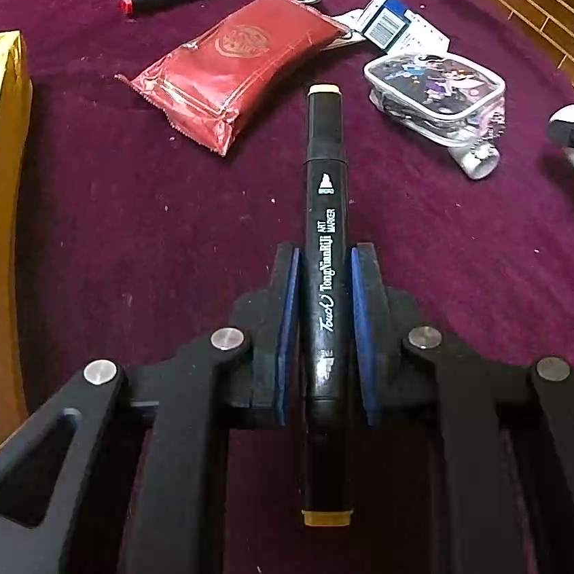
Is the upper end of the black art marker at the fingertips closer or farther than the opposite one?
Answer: Farther
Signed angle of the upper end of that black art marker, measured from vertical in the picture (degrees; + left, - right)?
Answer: 0
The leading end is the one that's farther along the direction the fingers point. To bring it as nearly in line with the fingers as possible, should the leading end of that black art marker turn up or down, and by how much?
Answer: Turn it down by 38 deg
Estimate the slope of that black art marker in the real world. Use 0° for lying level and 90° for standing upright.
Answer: 7 deg
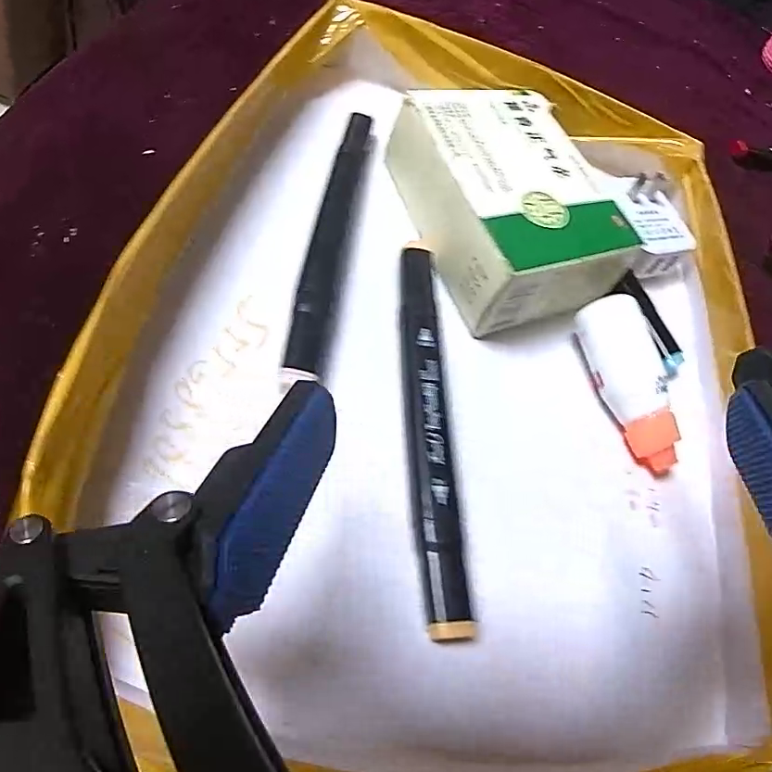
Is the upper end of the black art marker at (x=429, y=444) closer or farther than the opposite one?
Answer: Farther
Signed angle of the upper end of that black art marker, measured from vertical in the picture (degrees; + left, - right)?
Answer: 6
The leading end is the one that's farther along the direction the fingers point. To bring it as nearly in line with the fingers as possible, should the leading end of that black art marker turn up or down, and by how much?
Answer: Turn it down by 37 deg
